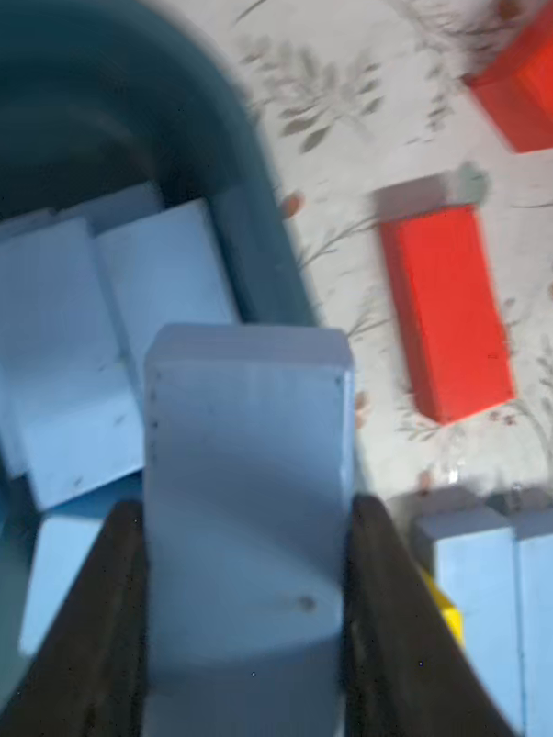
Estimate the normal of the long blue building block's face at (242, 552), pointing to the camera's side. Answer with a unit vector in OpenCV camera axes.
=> x=0.00, y=0.33, z=-0.95
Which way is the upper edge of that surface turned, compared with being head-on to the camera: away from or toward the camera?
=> toward the camera
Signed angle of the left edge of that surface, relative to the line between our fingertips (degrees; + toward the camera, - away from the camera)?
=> -1
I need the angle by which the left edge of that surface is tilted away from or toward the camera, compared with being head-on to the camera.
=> 4° away from the camera
